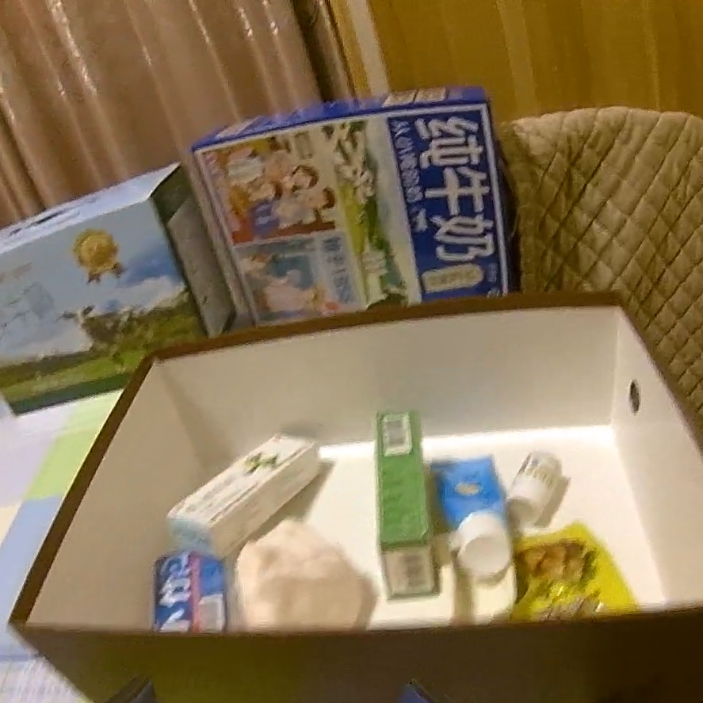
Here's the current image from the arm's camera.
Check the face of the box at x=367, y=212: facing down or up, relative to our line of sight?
Down.
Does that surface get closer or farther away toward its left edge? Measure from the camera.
Farther away.
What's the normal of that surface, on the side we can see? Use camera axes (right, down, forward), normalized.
(-0.16, 0.54, -0.83)
